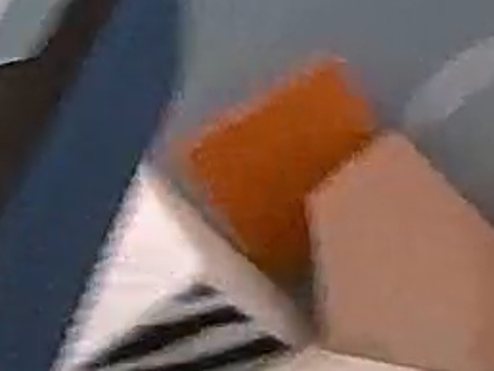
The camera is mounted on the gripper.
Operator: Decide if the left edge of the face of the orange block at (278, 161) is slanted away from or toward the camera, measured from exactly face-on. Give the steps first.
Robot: Normal (right, down, forward): [0.21, 0.00, -0.98]
Result: Toward.
